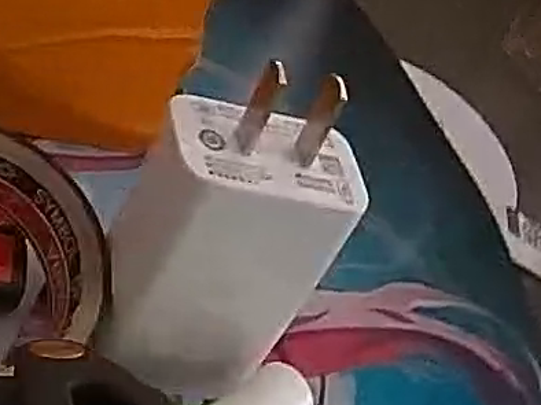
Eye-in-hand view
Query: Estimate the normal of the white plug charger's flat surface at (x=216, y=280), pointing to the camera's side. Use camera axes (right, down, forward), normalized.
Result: x=0.24, y=0.66, z=-0.71
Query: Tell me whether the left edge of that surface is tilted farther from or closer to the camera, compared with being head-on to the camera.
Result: Closer
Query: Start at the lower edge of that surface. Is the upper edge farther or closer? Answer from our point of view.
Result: Closer
